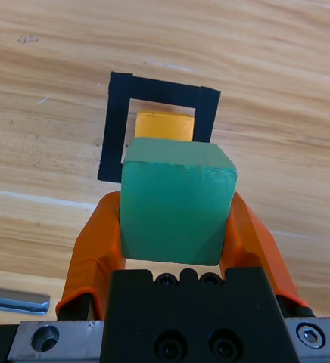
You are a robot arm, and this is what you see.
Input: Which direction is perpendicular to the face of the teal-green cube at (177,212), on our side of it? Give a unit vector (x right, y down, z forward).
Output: [0.04, 0.36, -0.93]
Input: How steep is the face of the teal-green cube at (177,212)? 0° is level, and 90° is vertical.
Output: 6 degrees
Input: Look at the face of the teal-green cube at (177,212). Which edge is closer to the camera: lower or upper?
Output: upper
